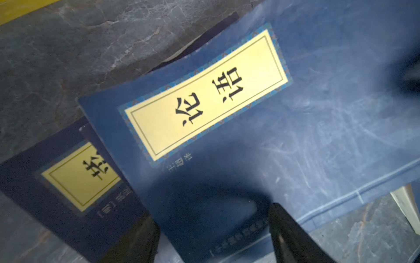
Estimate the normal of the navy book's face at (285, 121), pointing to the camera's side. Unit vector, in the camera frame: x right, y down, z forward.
[0.00, 0.10, -0.99]
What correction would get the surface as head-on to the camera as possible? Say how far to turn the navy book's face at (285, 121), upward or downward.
turn it up by 3°
